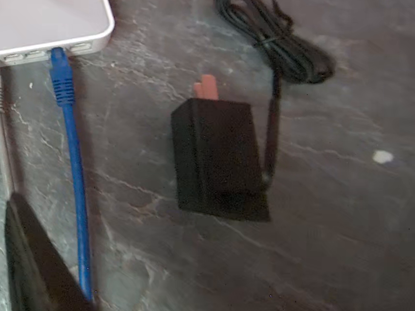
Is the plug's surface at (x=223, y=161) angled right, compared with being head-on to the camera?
yes

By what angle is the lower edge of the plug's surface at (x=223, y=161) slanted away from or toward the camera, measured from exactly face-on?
10 degrees toward

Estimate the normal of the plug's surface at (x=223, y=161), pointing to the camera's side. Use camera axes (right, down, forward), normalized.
[0.35, -0.16, -0.92]

